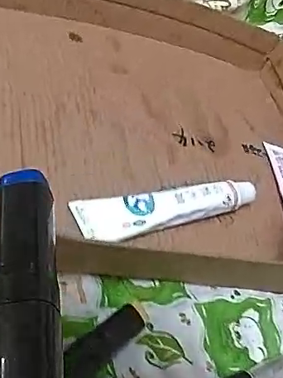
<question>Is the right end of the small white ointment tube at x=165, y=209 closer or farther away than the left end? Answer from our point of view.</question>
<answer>farther away</answer>
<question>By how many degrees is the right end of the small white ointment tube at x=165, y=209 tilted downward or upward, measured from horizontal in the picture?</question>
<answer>upward by 12 degrees</answer>
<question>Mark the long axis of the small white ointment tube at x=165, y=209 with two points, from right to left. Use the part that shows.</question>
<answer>x=256, y=190 and x=73, y=230</answer>
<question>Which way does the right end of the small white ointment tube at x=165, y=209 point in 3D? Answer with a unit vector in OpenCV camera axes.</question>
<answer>x=0.85, y=-0.17, z=0.50</answer>
